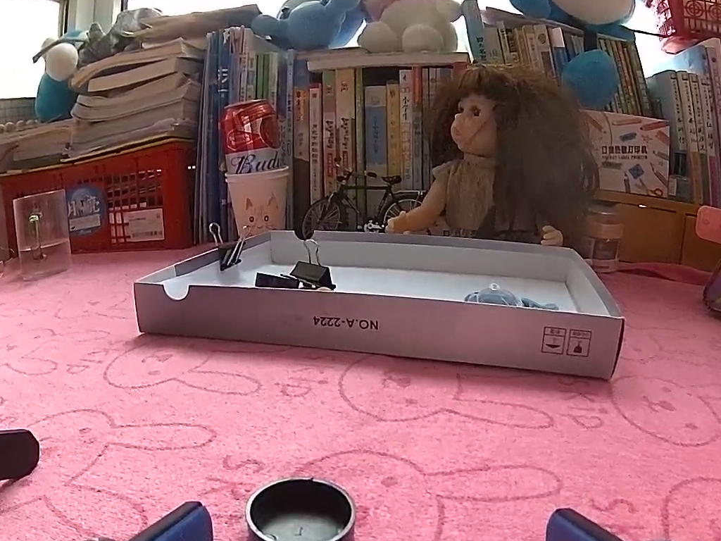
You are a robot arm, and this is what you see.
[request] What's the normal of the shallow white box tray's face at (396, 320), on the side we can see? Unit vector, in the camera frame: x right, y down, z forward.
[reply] (-0.26, 0.21, -0.94)
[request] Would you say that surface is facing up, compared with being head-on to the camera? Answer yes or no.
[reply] No
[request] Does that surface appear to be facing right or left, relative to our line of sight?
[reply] Left
